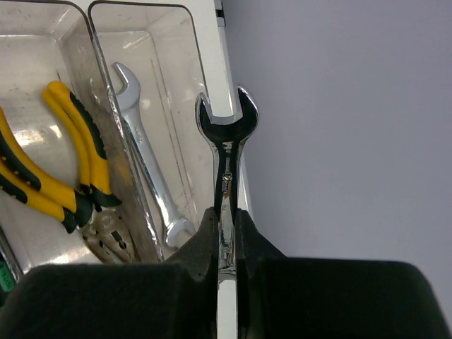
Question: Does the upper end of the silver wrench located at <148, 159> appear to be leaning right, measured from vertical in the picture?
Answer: No

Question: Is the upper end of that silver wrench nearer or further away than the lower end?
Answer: Nearer

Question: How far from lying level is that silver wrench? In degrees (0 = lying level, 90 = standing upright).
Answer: 0 degrees

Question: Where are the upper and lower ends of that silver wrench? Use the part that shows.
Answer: <113, 63> and <181, 247>

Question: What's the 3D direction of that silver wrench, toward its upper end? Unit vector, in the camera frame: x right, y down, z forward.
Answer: (-0.25, -0.91, -0.33)

